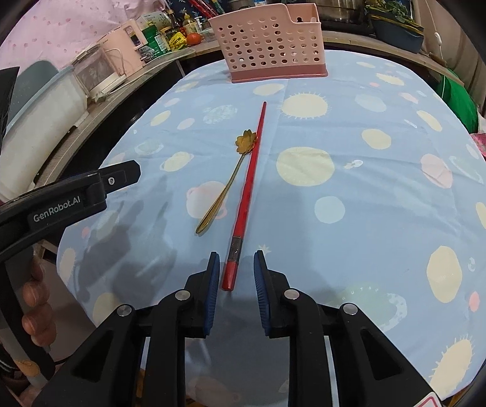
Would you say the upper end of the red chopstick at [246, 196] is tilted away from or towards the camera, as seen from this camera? away from the camera
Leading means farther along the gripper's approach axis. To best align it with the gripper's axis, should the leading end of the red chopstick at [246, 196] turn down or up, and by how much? turn it 45° down
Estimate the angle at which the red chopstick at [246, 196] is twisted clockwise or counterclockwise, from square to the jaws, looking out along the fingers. 15° clockwise
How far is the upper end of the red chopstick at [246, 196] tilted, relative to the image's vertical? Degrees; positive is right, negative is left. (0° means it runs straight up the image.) 11
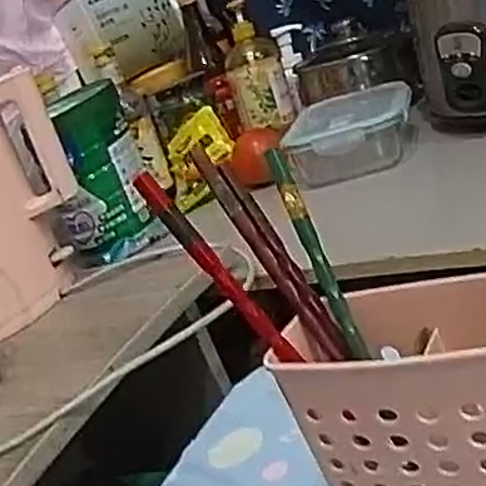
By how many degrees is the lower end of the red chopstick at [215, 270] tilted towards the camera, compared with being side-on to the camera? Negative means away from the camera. -7
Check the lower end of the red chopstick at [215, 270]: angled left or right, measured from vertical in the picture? right
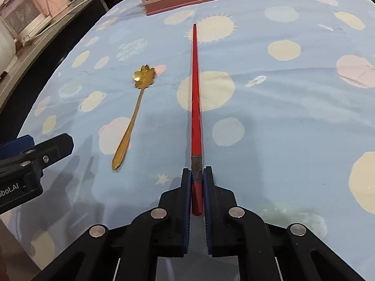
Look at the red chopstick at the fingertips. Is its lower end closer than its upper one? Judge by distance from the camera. yes
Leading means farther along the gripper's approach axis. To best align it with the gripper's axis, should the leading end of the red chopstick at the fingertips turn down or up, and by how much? turn it 37° down
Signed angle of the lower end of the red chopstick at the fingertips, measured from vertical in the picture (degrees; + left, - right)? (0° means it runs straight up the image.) -1
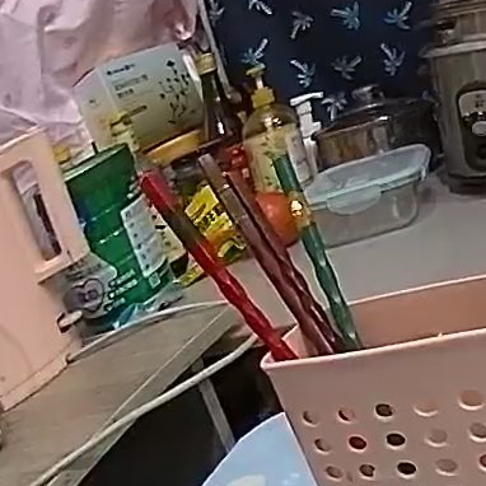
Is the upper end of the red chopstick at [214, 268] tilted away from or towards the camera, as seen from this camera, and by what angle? 1° away from the camera
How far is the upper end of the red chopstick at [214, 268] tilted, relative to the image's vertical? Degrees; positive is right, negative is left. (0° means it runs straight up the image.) -38
